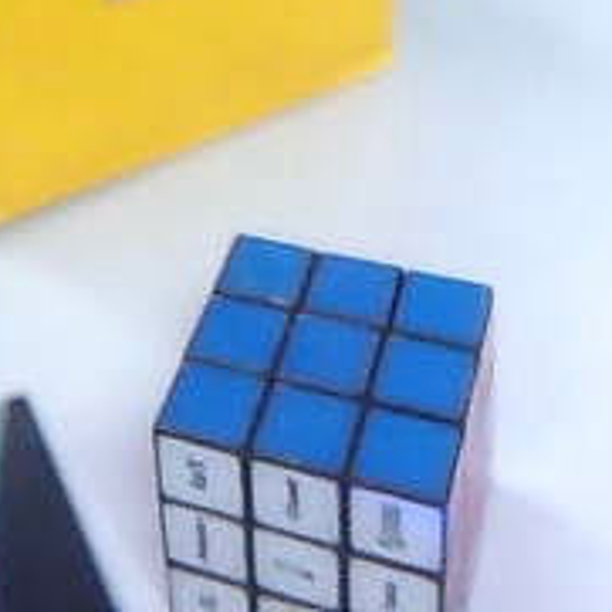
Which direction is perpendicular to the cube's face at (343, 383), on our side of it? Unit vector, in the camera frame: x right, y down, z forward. (-0.02, -0.71, -0.71)
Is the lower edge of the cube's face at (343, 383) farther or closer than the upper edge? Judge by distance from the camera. Closer
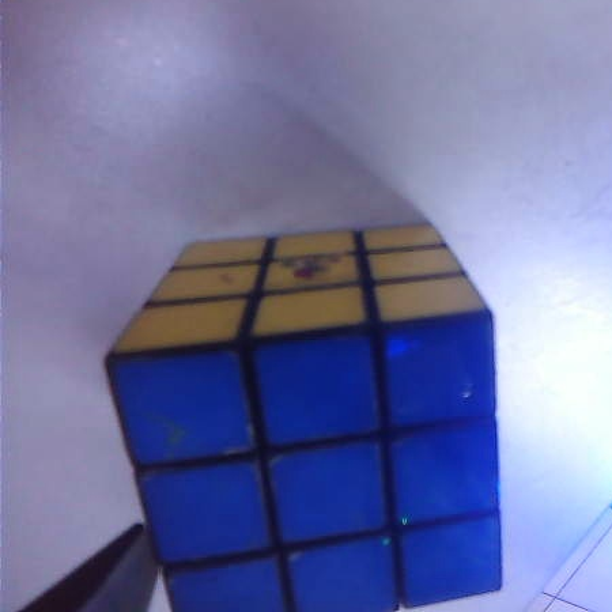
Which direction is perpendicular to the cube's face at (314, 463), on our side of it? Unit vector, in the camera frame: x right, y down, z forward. (-0.02, 0.36, -0.93)
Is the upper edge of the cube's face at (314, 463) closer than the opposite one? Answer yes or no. Yes
